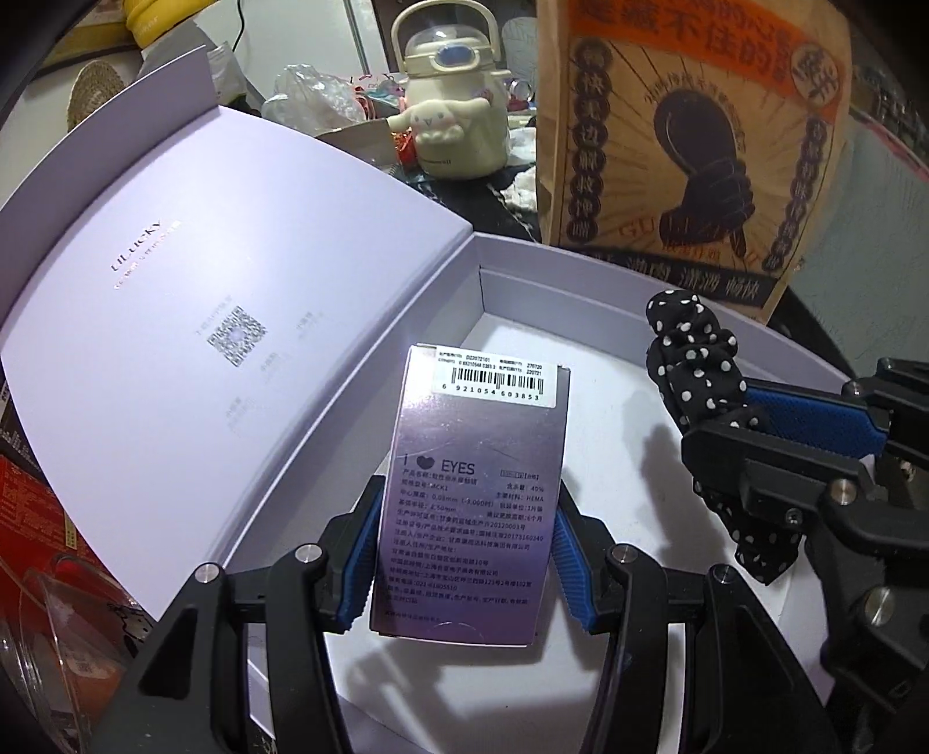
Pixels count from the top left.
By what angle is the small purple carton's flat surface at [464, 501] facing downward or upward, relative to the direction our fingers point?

Up by 28 deg.

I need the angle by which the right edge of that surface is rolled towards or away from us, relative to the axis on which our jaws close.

Away by 3 deg.

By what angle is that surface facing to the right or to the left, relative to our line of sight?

Right by 4 deg.

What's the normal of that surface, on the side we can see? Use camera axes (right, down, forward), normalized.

(0.07, -0.26, -0.96)

